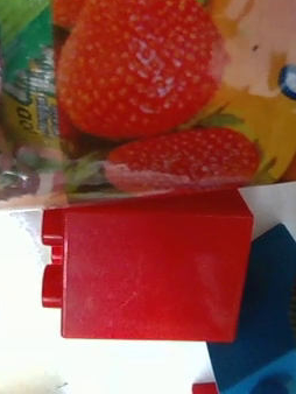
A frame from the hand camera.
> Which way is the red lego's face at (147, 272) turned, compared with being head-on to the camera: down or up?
Down.
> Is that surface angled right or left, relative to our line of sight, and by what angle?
Right by 3°.
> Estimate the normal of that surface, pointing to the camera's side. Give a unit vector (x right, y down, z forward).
(0.04, 0.41, -0.91)
